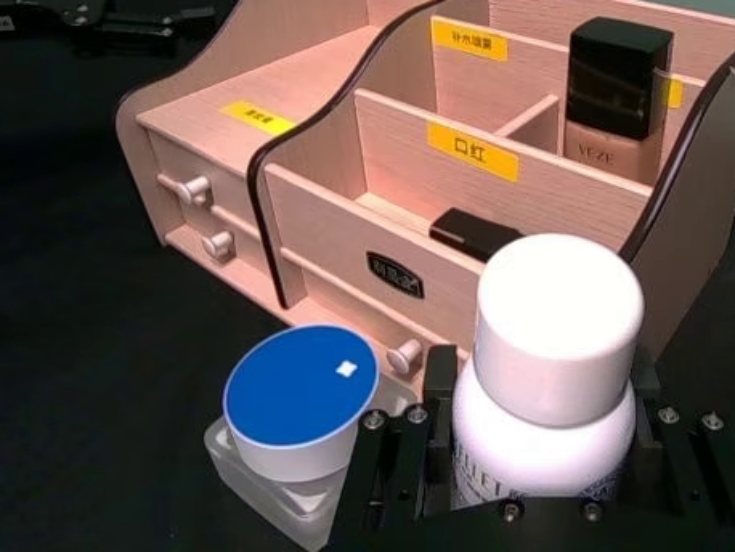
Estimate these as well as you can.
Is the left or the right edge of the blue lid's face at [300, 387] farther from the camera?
the left edge
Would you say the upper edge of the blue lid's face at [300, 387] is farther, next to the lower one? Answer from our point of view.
yes
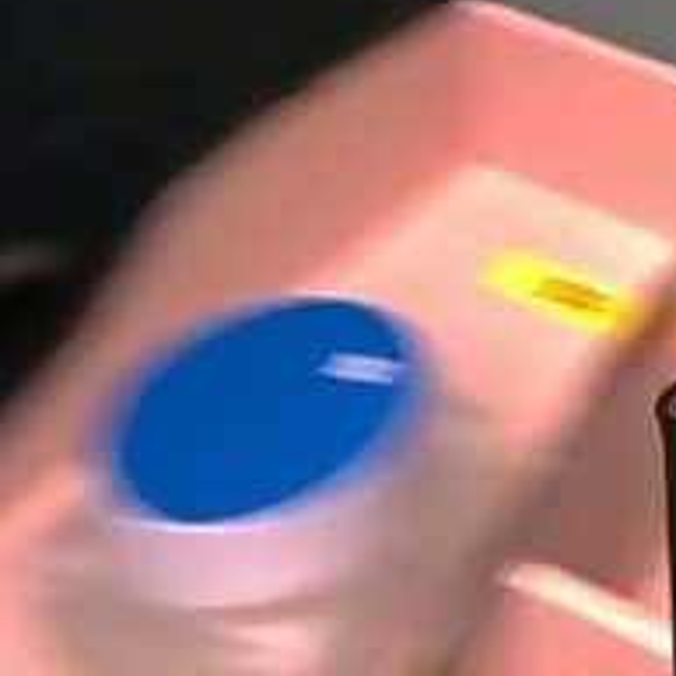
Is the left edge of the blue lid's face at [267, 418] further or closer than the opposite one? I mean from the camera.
further
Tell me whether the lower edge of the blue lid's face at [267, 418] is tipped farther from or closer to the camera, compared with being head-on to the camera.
closer to the camera
